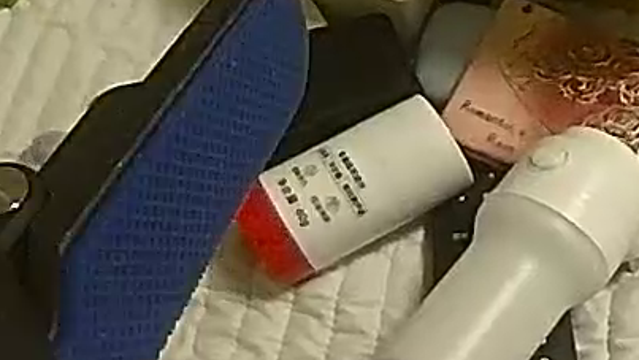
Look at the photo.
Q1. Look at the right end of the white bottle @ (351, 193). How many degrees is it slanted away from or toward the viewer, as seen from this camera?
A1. away by 3 degrees

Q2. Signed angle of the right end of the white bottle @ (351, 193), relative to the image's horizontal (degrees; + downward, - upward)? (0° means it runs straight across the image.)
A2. -30

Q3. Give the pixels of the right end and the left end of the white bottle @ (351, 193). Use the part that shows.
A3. (452, 134) and (250, 249)

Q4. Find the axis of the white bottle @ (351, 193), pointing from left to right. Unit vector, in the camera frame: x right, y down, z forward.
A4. [0.86, -0.51, 0.03]

